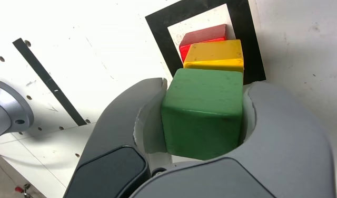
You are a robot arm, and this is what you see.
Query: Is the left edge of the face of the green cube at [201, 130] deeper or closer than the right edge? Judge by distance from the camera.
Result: Deeper
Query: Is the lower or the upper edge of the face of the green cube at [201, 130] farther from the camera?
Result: The lower edge
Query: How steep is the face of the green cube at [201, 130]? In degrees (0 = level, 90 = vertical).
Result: 2°
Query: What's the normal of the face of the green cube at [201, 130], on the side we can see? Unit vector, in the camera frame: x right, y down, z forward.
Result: (-0.27, 0.56, -0.79)
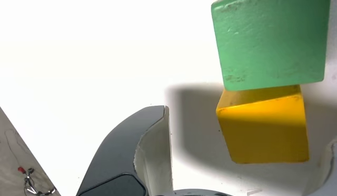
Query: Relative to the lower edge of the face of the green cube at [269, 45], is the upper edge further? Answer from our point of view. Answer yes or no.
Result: No
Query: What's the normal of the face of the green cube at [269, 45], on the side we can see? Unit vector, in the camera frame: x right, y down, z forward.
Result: (-0.37, 0.46, -0.81)
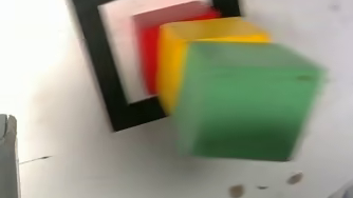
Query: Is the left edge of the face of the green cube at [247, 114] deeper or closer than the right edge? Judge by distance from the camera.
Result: Closer
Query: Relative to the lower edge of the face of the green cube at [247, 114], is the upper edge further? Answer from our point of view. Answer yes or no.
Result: No
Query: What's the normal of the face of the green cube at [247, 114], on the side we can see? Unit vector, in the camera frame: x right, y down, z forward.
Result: (0.14, 0.39, -0.91)
